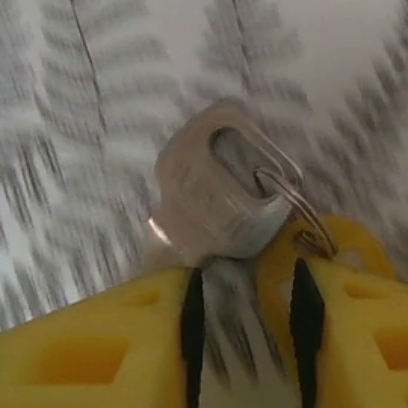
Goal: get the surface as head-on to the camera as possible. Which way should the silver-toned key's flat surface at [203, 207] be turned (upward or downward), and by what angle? turn it 3° up
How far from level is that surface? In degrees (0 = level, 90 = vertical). 5°
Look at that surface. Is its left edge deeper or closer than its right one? deeper
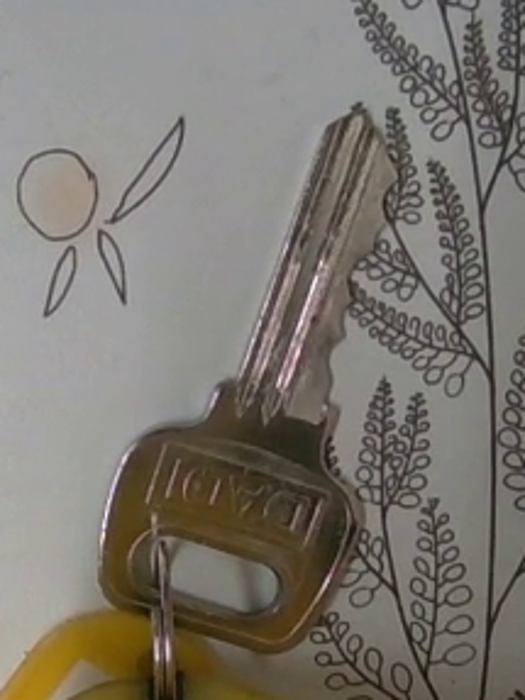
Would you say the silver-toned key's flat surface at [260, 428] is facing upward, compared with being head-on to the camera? nope
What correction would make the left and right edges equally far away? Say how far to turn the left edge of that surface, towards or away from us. turn it 6° away from us
